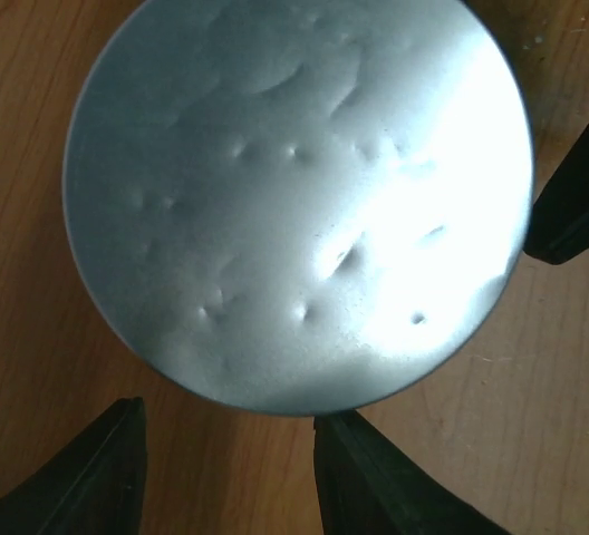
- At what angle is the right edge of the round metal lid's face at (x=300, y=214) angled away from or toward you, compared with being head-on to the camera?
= Away by 9°.
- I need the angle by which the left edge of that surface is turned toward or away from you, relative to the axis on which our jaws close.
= 0°.
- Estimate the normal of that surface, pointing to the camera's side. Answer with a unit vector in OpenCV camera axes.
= [0.15, 0.02, -0.99]
